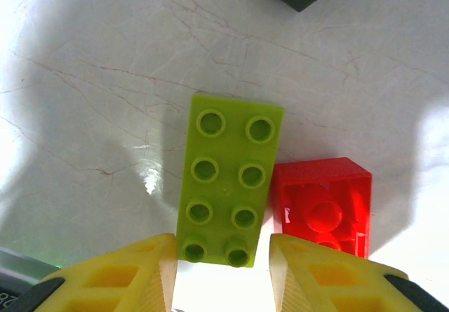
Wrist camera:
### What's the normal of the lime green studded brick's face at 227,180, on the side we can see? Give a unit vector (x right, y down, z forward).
[0.00, 0.30, -0.95]

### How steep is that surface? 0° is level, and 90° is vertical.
1°

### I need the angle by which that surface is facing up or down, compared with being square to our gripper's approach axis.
11° up

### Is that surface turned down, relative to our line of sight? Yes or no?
yes

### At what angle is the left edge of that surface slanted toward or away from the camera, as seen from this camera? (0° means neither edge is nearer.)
1° toward the camera

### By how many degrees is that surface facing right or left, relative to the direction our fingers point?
1° left

